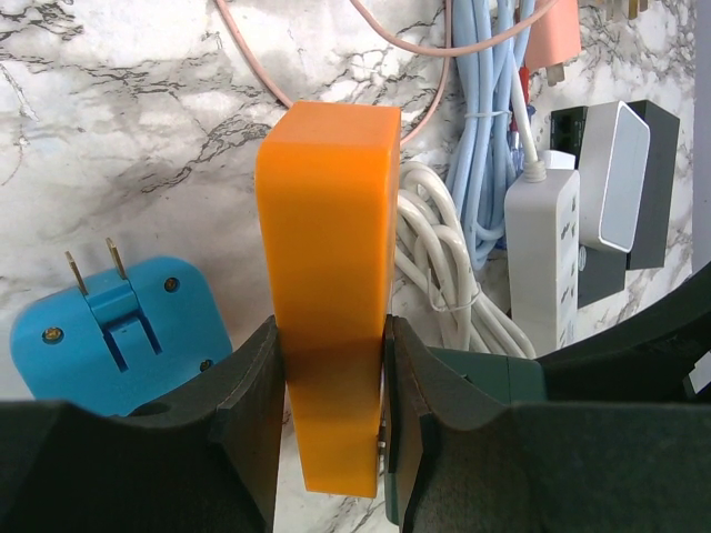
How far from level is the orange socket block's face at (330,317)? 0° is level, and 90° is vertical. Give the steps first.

Normal (right, down, forward): [-0.06, 0.59, -0.80]
Up: [0.62, 0.10, -0.78]
Result: 50 degrees

